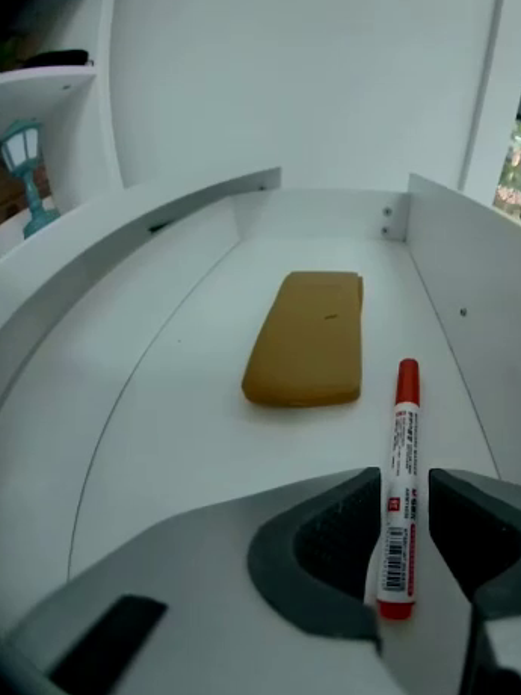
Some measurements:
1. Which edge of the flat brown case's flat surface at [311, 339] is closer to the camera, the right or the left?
Right.
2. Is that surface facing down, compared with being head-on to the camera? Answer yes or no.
No.
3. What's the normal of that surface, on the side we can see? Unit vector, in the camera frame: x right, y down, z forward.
[-0.28, -0.69, -0.67]
